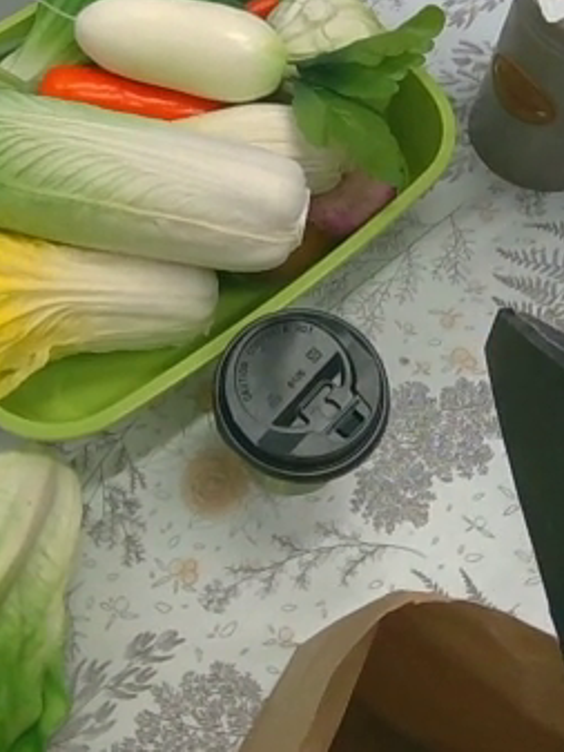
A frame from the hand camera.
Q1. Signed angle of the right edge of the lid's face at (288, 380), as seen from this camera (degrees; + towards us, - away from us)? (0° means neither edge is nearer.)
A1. 1

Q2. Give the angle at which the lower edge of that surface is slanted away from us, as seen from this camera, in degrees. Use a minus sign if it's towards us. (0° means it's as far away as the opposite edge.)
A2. -21

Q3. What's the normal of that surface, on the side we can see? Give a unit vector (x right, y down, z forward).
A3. (-0.02, -0.36, -0.93)

